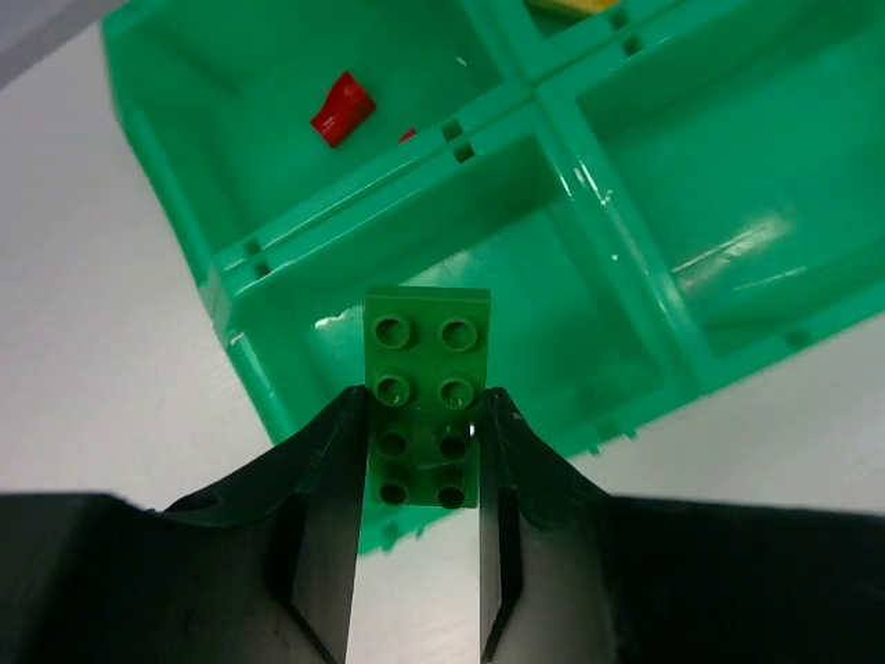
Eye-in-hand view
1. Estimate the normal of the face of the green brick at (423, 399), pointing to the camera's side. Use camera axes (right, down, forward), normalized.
[-0.03, 0.32, -0.95]
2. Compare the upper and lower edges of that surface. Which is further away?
Lower
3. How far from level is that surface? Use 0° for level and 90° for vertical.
19°
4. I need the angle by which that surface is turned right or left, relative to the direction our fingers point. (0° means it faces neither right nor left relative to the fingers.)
Left by 2°
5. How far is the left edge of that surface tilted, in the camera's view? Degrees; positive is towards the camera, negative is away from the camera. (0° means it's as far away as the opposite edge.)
-4
